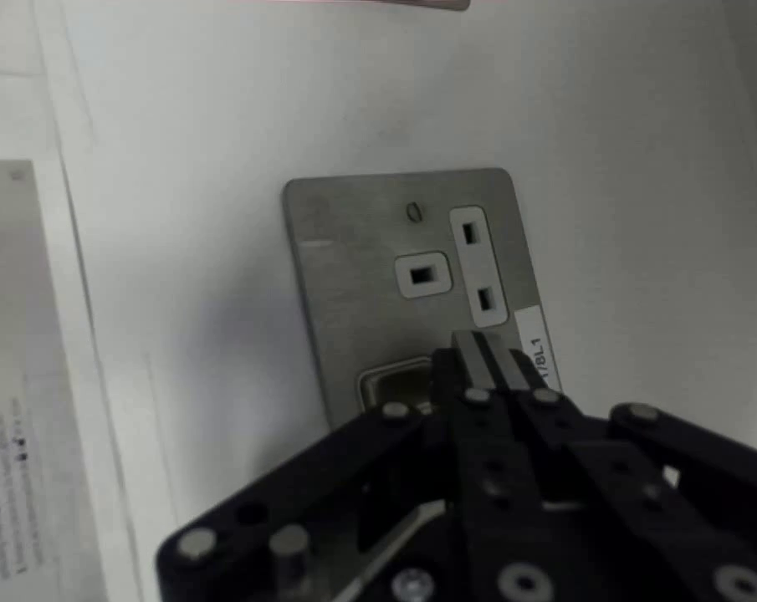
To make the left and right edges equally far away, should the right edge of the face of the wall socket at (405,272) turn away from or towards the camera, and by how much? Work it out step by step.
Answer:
Normal (right, down, forward): x=0.47, y=-0.17, z=-0.86
Result: Turn it 32 deg towards the camera.
